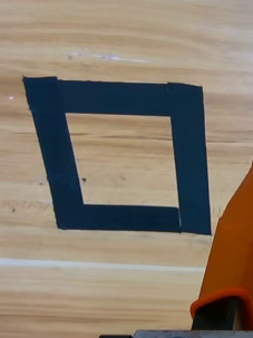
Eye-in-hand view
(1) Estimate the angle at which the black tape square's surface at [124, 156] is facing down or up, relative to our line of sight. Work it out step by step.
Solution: Normal (right, down, forward): (-0.39, 0.45, -0.80)
Result: down by 28°
